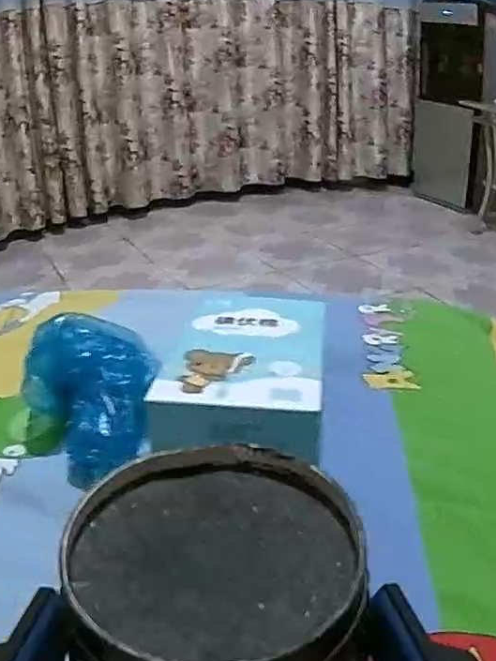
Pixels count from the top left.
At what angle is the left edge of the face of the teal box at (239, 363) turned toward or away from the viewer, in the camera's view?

away by 3°

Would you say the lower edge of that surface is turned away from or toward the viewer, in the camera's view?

toward

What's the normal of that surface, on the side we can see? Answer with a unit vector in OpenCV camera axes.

[-0.02, -0.90, -0.44]

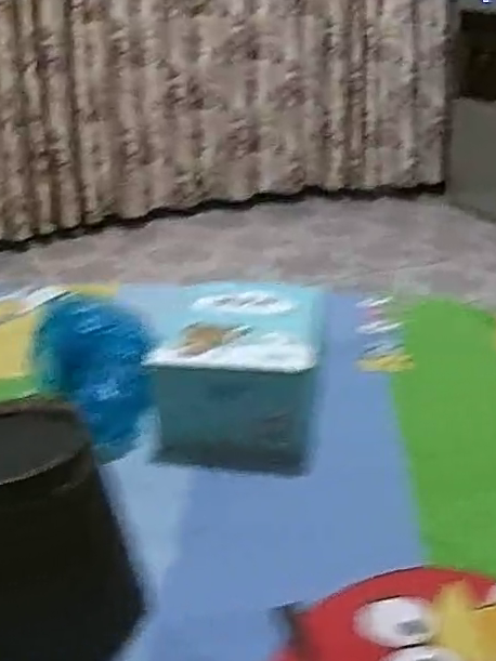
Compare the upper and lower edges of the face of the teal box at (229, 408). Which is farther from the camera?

lower

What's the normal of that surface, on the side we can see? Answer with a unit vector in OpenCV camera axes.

[-0.15, 0.33, -0.93]

